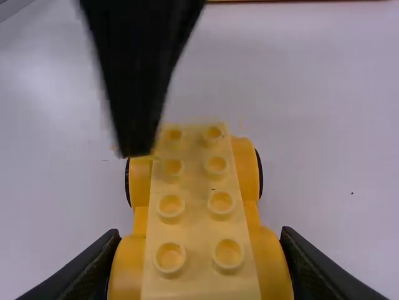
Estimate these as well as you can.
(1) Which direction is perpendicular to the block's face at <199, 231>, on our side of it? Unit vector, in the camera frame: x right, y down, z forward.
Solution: x=-0.02, y=-0.68, z=-0.73
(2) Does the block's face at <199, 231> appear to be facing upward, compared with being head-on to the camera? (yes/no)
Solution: yes
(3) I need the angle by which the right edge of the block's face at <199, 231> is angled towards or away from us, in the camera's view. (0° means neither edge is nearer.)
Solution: towards us by 1°
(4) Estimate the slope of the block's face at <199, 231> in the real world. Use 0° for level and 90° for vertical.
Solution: 1°
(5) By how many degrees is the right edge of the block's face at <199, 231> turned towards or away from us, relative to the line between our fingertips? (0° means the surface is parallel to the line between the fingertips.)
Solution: 0°
